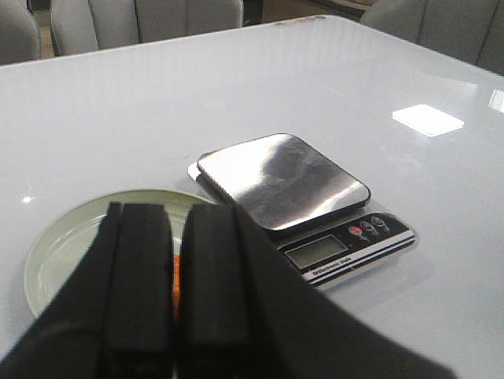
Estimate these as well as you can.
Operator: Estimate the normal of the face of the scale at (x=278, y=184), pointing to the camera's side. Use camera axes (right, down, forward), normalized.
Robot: x=0.11, y=-0.80, z=-0.59
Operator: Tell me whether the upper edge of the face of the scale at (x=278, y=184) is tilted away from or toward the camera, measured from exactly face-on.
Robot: away
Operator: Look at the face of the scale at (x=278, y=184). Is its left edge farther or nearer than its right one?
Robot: nearer
